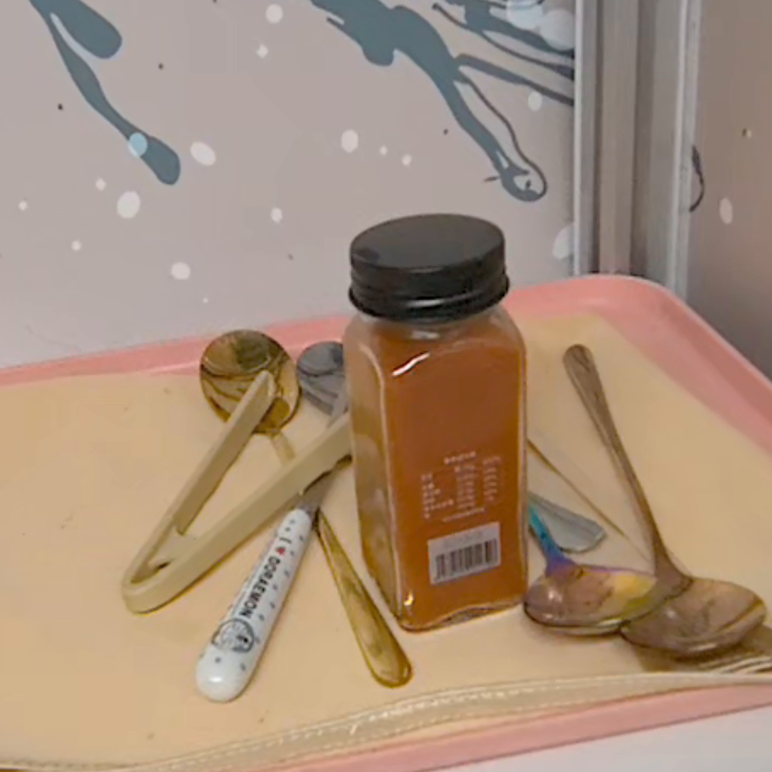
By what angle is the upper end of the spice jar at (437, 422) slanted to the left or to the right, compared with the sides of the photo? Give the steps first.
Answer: Ends: upper (426, 214); lower (449, 628)
Result: To the left by 3°.
